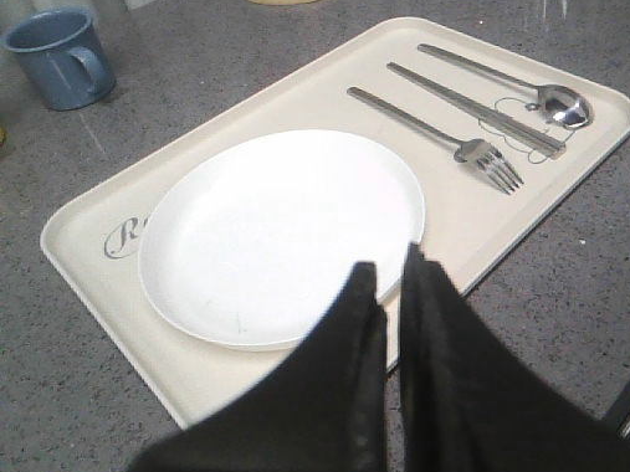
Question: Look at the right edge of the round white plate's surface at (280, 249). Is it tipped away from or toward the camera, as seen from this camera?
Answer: Toward the camera

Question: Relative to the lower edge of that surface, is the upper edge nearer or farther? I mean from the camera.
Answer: Farther

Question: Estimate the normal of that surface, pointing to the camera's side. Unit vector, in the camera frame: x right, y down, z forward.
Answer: x=-0.20, y=-0.65, z=-0.73

